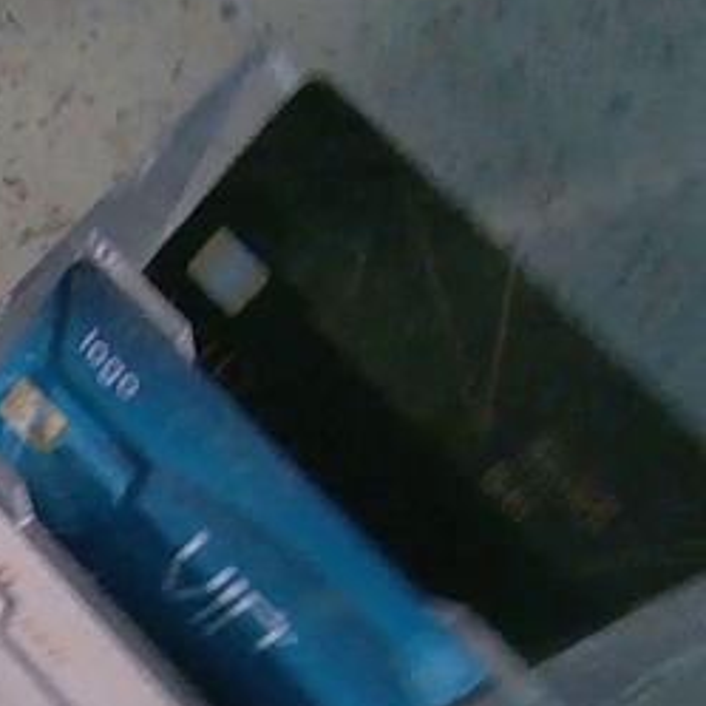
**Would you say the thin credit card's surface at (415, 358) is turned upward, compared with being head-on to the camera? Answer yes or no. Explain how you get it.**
Normal (right, down, forward): (-0.26, 0.21, -0.94)
Result: No.

